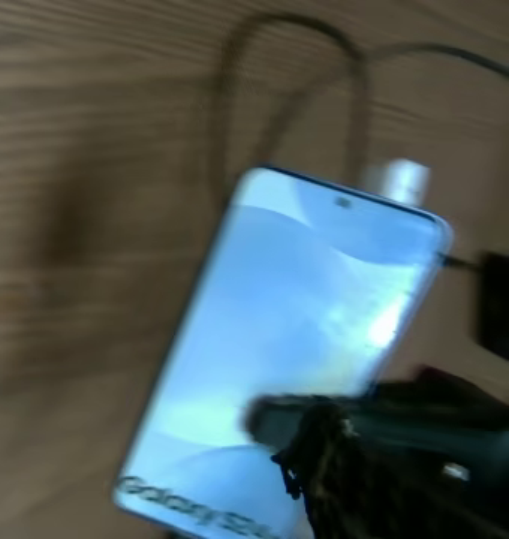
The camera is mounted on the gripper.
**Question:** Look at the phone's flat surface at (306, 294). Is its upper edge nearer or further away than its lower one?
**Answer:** Nearer

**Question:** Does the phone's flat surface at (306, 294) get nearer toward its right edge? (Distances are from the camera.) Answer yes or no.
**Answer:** No

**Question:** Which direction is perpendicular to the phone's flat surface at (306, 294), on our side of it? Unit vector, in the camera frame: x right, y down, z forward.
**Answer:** [0.26, 0.34, -0.90]

